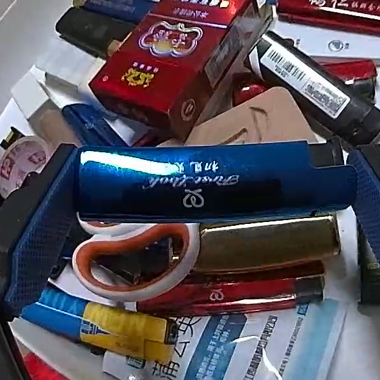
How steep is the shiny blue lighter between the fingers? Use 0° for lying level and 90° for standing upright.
16 deg.

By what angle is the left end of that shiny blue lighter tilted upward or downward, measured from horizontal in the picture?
3 deg down.

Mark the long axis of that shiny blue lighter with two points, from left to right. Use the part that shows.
[73, 185] and [357, 172]

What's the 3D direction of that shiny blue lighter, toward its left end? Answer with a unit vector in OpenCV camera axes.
[-1.00, 0.04, 0.05]

